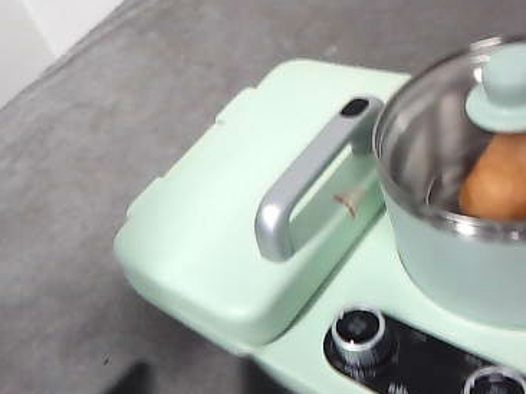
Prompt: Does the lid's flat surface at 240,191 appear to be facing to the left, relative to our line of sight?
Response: yep

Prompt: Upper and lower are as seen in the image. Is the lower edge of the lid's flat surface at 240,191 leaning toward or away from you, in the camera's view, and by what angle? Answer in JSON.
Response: {"direction": "toward", "degrees": 47}

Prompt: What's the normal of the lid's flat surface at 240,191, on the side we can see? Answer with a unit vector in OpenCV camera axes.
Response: (-0.30, -0.68, -0.66)

